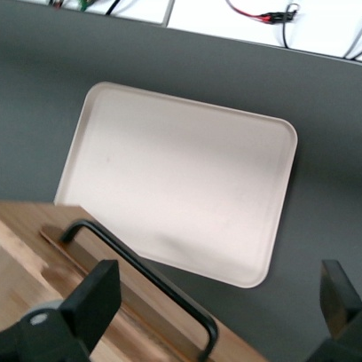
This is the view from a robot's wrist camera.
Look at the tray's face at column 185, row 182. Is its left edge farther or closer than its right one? farther
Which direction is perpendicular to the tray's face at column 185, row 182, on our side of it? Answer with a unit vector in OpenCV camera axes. [-0.30, -0.06, -0.95]
